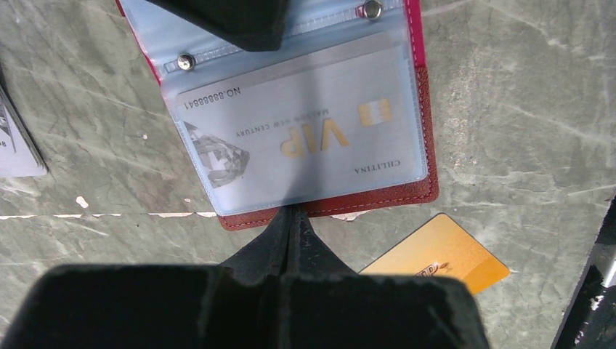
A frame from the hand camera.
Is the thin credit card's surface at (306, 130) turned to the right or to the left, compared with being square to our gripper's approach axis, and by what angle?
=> 5° to the left
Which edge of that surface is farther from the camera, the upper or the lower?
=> the lower edge
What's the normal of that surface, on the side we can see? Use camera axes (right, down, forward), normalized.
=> [-0.09, 0.44, -0.89]
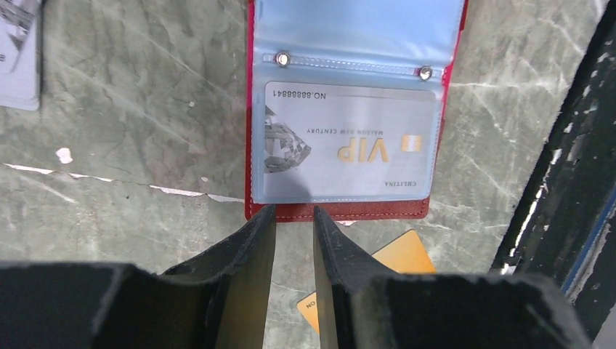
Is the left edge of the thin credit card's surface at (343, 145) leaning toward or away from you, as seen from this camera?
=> toward me
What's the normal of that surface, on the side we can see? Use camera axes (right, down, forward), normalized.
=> [0.20, 0.25, -0.95]
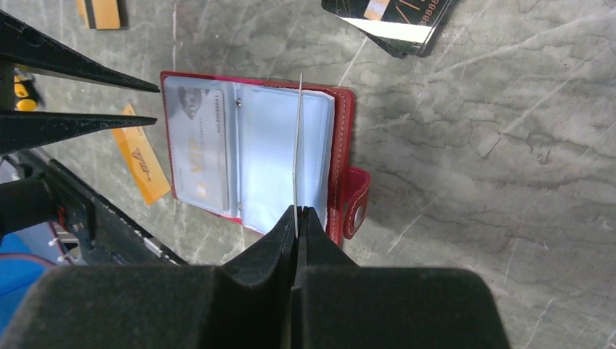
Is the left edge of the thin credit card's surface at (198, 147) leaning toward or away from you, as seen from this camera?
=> away from me
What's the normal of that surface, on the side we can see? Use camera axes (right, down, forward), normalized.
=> [-0.52, 0.26, -0.81]
